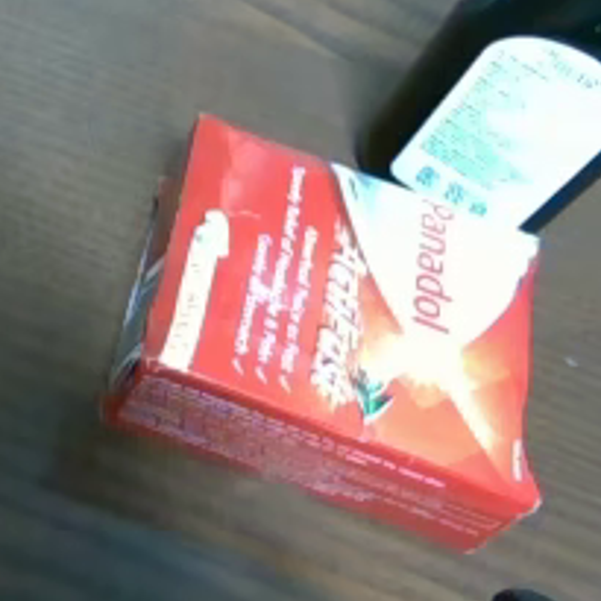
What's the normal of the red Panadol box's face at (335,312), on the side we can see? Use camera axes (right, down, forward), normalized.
(0.41, -0.46, -0.79)
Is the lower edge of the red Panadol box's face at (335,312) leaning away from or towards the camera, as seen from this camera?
Towards
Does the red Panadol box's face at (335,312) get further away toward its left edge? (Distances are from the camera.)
No
